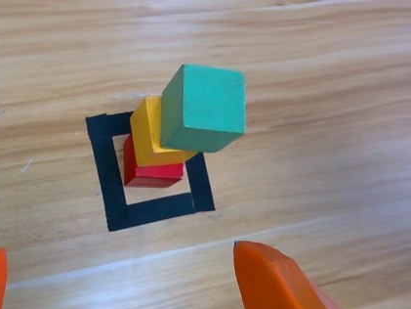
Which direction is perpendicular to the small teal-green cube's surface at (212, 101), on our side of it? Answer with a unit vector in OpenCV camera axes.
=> [0.40, -0.24, -0.89]
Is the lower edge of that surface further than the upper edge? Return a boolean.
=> False
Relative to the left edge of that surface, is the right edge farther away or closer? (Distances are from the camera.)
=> Farther away.
